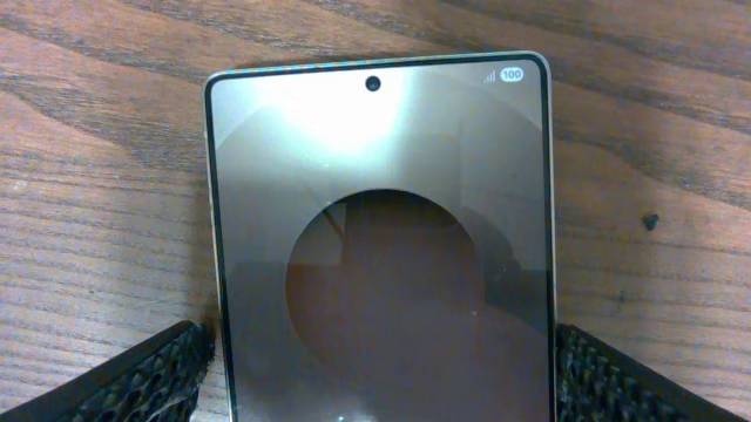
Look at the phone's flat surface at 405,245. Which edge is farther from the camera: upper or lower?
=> the lower edge
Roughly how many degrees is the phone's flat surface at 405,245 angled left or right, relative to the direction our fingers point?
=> 0°
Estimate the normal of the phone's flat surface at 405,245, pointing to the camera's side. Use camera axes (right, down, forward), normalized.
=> [-0.01, 0.10, -0.99]
